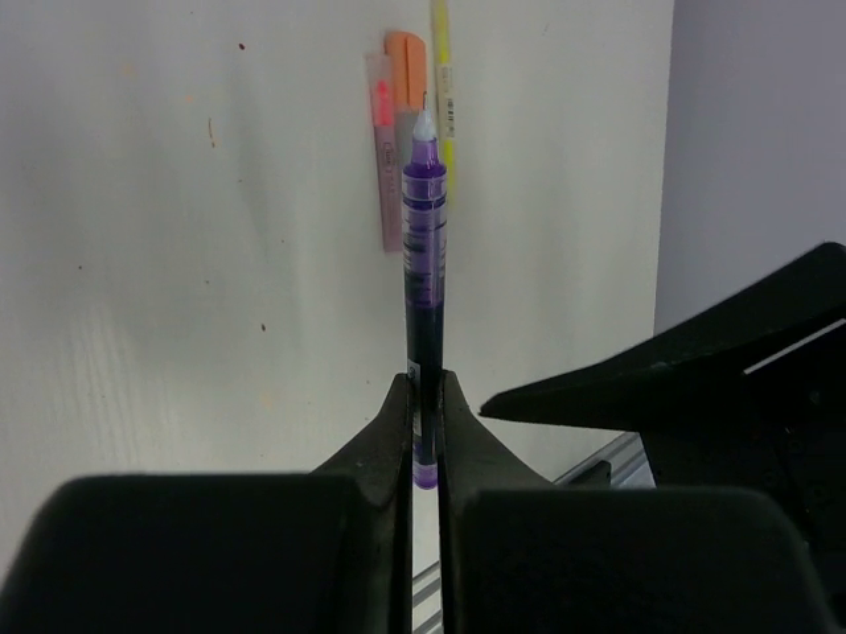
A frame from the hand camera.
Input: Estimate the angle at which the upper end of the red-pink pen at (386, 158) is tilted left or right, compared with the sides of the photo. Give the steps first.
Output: Ends: upper (377, 54); lower (395, 251)
Result: 5° left
